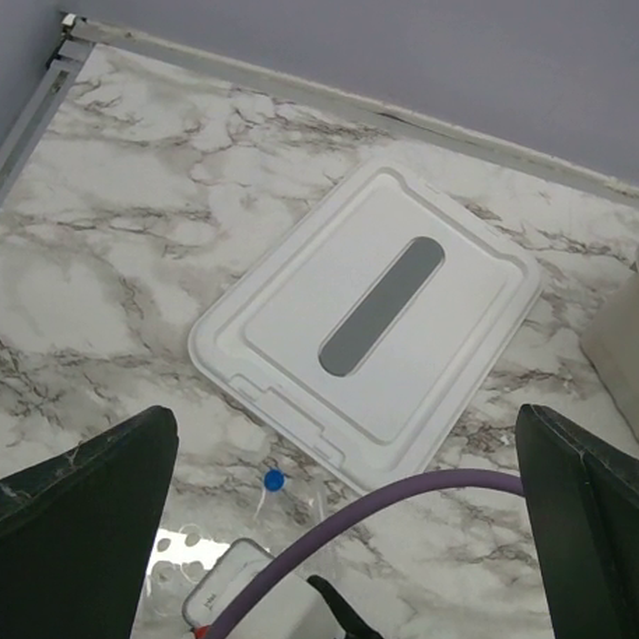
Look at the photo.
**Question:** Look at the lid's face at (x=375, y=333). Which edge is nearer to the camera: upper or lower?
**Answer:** the lower edge

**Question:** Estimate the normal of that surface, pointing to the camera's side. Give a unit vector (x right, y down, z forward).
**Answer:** (0.14, -0.44, -0.89)

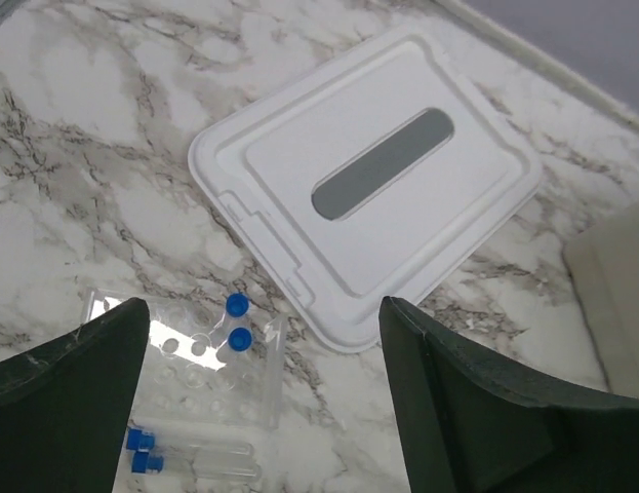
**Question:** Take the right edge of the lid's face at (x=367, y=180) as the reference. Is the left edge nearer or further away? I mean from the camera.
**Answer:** nearer

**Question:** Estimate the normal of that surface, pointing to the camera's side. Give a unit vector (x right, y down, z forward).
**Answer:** (0.30, -0.30, -0.91)

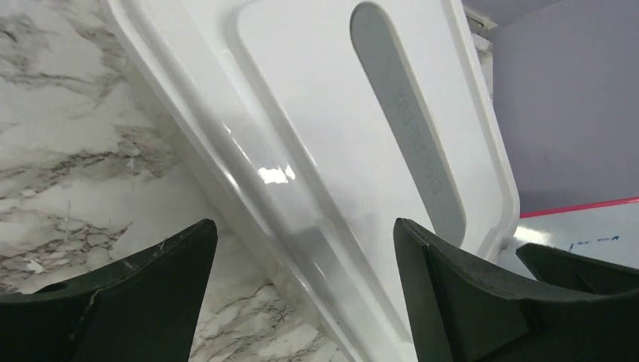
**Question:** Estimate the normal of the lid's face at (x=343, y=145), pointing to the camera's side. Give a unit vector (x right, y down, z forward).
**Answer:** (0.61, 0.00, -0.79)

